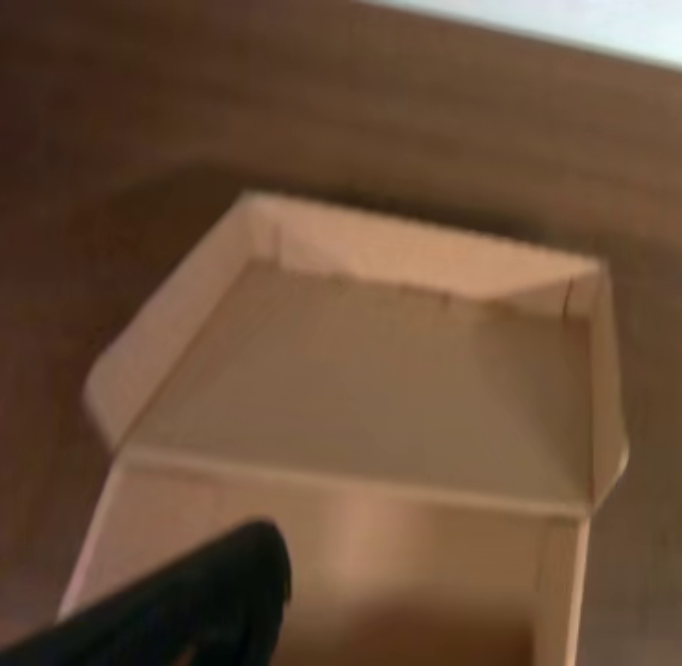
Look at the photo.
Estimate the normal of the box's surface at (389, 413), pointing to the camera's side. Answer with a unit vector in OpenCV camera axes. [0.00, -0.73, -0.68]
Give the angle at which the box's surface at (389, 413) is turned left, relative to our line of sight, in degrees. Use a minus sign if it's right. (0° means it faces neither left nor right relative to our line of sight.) -3
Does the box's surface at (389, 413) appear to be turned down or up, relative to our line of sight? up
